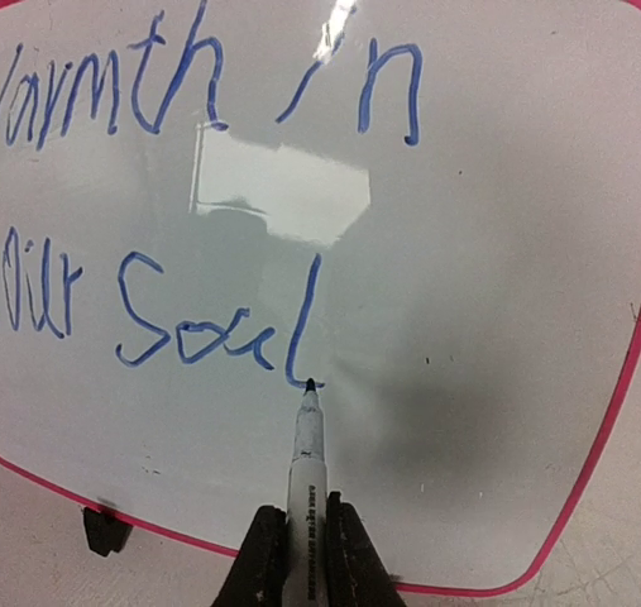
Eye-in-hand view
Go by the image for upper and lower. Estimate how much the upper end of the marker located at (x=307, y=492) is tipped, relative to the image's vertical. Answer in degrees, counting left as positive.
-2
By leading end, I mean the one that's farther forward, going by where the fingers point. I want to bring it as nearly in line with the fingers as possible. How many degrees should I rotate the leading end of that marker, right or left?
turn it left by 2°
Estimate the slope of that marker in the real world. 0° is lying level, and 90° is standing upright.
30°
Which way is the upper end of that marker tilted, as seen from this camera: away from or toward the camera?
away from the camera
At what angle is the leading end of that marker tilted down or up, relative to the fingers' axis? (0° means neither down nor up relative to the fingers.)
down by 7°
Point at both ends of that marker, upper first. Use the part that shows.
(x=310, y=378) and (x=304, y=606)
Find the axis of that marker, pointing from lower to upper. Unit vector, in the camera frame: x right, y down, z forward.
(-0.01, -0.33, 0.95)
